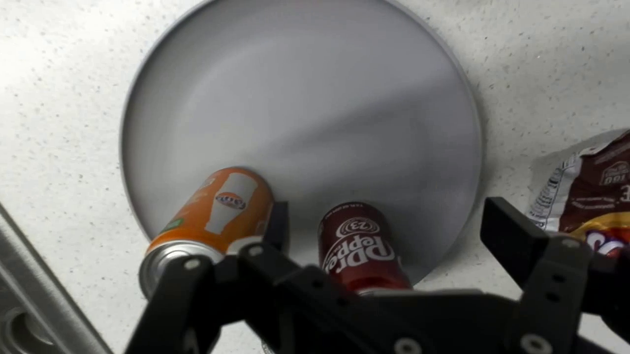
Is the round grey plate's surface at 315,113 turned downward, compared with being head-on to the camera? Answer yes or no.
Yes
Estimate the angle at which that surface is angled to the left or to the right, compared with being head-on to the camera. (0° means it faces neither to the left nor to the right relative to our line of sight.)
0°
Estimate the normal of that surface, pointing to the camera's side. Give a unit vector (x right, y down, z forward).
x=0.00, y=0.36, z=-0.93
